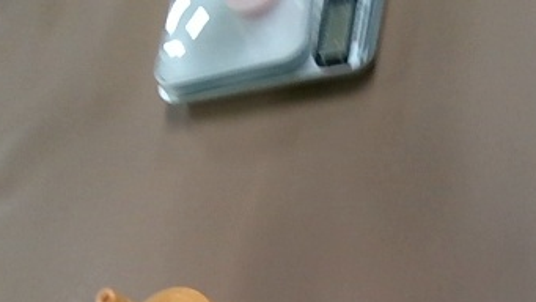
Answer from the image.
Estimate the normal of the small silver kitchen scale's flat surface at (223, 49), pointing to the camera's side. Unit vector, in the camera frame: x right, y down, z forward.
(-0.42, -0.58, -0.70)

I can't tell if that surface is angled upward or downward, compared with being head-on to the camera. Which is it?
Upward.

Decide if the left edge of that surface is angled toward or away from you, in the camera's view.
Away from me.

